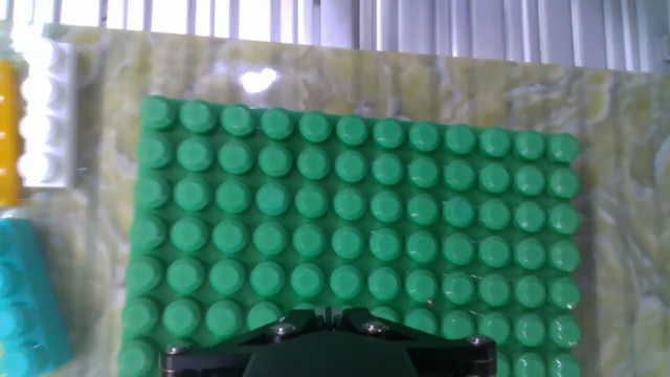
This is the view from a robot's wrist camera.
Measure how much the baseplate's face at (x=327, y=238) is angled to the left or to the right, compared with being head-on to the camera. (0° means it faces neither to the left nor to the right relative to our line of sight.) 8 degrees right
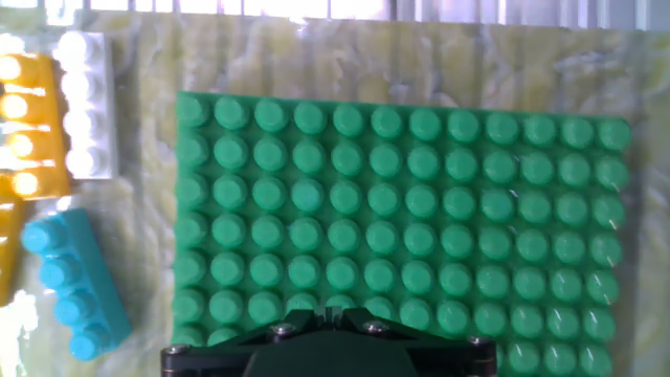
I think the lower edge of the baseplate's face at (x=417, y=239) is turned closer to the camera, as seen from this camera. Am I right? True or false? False
